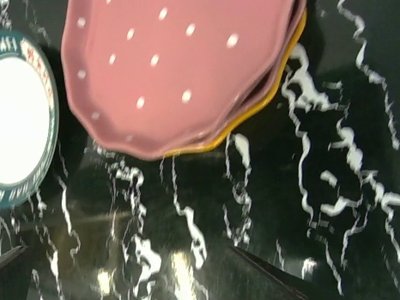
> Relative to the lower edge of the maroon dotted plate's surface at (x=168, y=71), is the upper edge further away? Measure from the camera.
Yes
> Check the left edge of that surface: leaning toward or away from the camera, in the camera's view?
Away from the camera
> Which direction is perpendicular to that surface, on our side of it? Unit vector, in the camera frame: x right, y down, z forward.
(-0.47, -0.12, -0.87)
